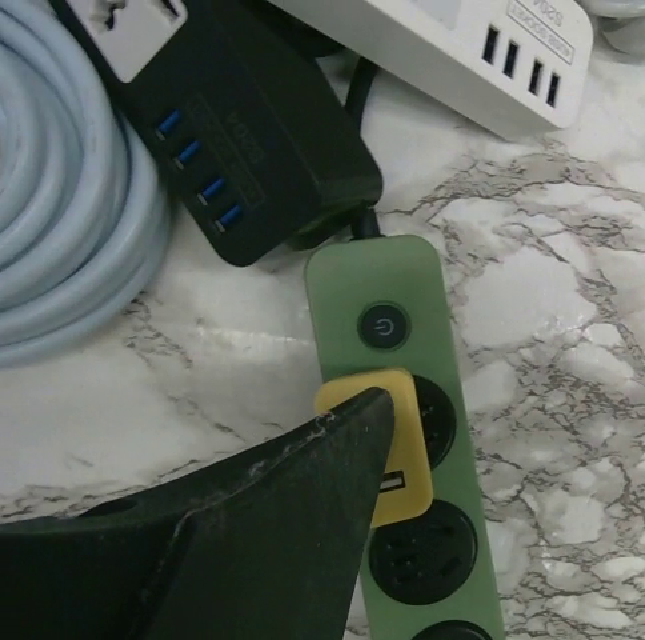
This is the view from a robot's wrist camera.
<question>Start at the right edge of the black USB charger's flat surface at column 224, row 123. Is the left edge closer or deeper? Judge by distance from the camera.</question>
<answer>deeper</answer>
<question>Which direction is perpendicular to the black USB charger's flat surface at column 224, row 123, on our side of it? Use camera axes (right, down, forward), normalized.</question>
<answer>[-0.56, 0.27, -0.78]</answer>
